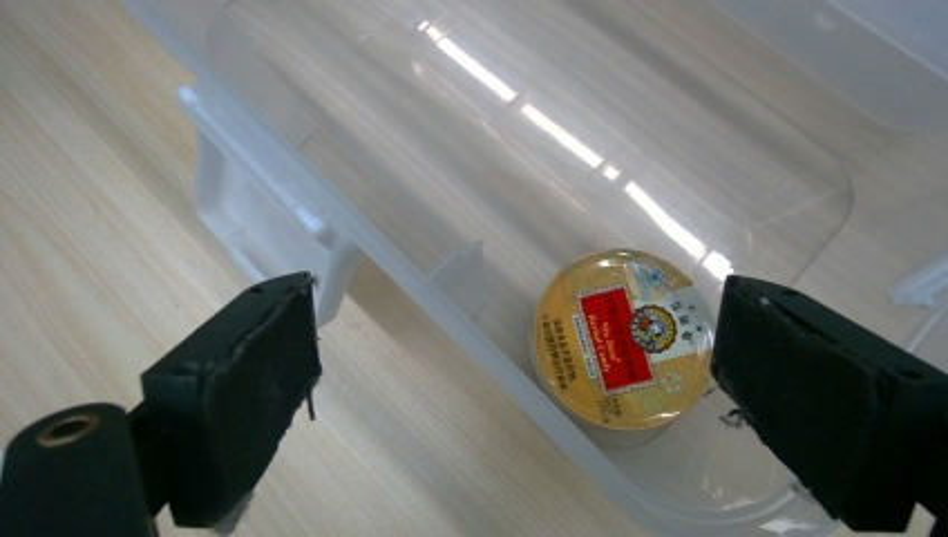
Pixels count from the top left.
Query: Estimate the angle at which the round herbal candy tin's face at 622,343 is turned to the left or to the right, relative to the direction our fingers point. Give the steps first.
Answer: Normal (right, down, forward): x=-0.07, y=-0.23, z=-0.97
Fingers: x=-0.01, y=-0.31, z=0.95
Result: left by 5 deg
